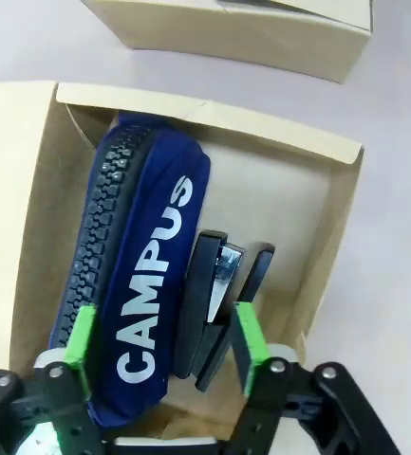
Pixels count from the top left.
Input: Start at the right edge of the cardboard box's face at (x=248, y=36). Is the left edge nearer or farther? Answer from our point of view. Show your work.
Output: Normal (right, down, forward): x=-0.22, y=0.97, z=0.13
Result: Farther.
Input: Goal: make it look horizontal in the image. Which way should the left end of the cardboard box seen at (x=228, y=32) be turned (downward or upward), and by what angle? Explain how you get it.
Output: Ends: left (x=85, y=28); right (x=368, y=59)
Result: Turn it 6° down.
